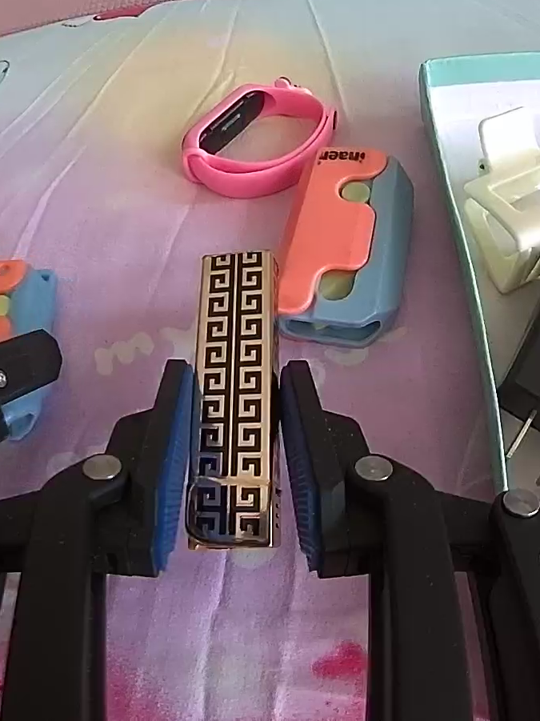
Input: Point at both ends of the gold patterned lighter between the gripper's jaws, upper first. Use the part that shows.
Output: (241,250) and (228,549)
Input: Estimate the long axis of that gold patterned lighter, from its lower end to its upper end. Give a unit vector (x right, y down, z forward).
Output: (0.00, -0.89, 0.46)
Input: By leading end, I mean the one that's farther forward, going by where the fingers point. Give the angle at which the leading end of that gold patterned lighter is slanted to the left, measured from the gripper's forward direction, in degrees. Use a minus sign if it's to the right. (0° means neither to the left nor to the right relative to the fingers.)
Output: -3
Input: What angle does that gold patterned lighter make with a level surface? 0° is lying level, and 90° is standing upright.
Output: 5°
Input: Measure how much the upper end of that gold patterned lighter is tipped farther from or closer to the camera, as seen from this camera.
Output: 25° farther
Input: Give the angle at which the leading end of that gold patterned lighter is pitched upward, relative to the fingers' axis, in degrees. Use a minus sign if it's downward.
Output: 35
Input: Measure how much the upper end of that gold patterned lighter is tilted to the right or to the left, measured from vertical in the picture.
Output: 2° right
